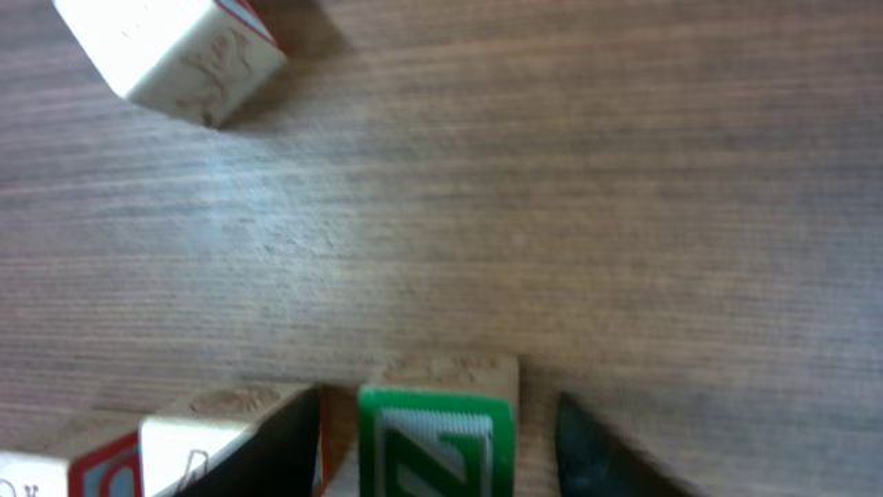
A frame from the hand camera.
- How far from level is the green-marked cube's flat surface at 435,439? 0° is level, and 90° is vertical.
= 7 degrees.
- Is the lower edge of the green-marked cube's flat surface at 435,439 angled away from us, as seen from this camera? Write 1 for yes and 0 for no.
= 1
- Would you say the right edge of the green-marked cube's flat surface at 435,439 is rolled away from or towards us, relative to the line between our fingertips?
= Towards.
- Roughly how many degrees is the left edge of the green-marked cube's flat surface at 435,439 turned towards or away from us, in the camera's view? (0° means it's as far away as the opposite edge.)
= 12 degrees away.
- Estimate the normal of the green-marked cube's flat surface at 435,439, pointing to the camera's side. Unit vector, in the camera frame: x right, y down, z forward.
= (-0.17, 0.14, -0.98)
